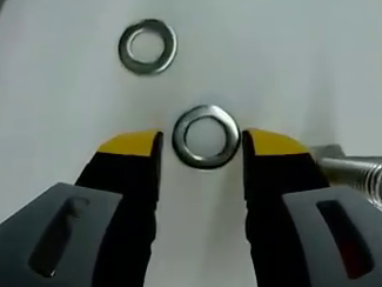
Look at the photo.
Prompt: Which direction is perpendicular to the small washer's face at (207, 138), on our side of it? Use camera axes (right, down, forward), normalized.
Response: x=-0.06, y=0.01, z=-1.00

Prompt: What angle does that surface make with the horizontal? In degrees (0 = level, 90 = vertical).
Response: 1°

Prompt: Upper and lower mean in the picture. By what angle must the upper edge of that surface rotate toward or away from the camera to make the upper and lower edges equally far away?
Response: 0°

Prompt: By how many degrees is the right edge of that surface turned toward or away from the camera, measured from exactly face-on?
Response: 0°

